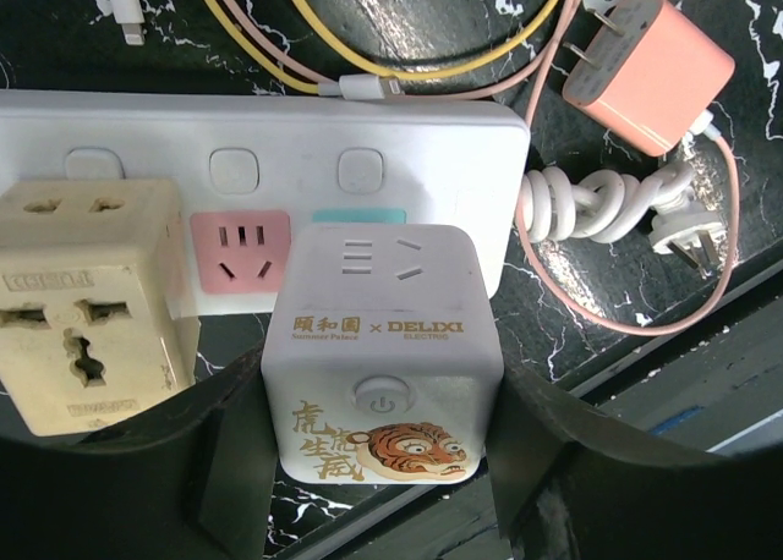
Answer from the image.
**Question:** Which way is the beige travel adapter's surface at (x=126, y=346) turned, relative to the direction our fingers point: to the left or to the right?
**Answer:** To the right.

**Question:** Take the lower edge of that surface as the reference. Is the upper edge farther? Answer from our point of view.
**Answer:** No.

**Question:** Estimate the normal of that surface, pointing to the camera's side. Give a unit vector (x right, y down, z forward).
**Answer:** (0.21, 0.57, -0.80)

